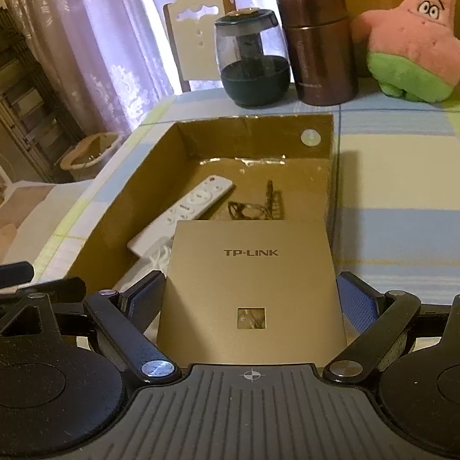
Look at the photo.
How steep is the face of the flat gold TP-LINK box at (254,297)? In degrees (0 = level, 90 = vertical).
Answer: 13 deg
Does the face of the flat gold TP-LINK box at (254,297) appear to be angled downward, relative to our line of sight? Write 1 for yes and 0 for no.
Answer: 0
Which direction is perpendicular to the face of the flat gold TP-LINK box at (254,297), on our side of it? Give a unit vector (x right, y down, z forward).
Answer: (-0.04, -0.65, -0.76)
